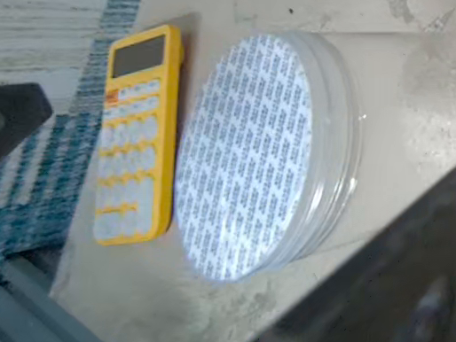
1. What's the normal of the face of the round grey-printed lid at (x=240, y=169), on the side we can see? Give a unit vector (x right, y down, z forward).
(-0.90, 0.04, -0.44)
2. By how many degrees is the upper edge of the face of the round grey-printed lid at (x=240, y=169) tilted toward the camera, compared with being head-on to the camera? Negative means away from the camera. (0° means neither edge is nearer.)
5
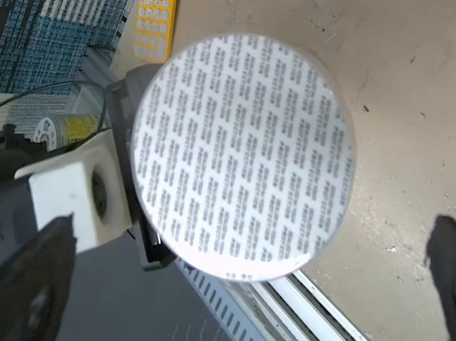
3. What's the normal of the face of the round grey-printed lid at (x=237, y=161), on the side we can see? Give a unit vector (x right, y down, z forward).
(-0.28, 0.20, -0.94)
